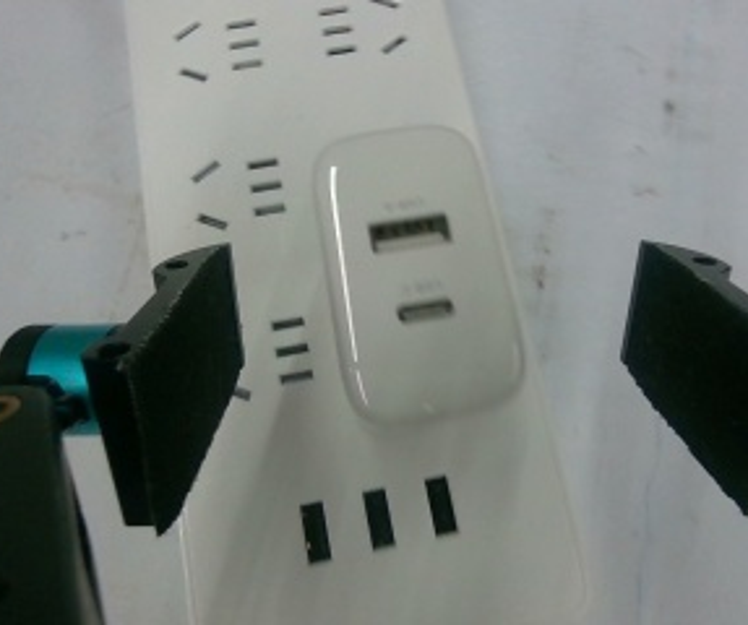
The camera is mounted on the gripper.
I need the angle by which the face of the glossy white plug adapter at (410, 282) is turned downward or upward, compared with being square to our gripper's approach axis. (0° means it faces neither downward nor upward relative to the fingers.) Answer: Upward by 31°
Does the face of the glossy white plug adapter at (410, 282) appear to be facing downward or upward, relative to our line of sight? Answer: Upward
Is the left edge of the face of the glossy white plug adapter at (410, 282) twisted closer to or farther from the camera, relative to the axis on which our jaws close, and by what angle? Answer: Closer to the camera by 1°
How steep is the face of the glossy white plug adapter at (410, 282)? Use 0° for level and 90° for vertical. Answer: 1°
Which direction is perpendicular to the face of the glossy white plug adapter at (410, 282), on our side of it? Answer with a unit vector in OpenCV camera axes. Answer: x=0.00, y=-0.23, z=-0.97
